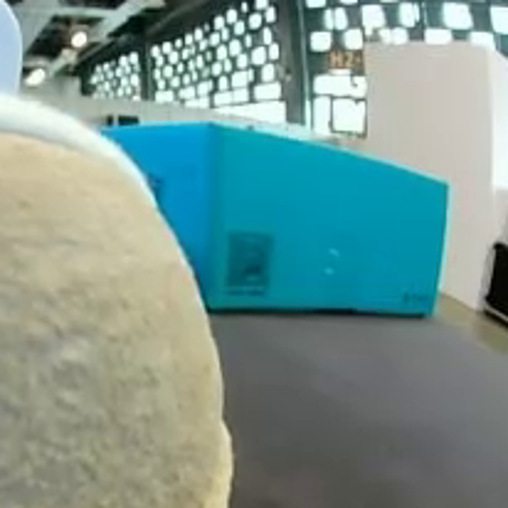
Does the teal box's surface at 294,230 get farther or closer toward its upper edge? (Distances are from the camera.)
Closer.
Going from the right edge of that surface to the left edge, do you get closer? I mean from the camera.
Yes.
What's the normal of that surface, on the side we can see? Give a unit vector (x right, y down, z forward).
(0.55, 0.23, -0.80)
